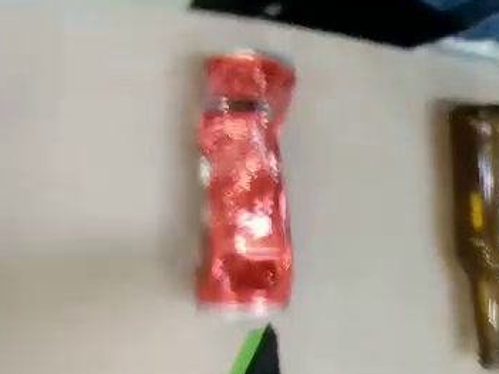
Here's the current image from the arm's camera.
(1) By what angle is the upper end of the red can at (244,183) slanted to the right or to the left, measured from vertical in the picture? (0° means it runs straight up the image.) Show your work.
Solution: Ends: upper (244,51); lower (250,314)
Result: 1 degree left
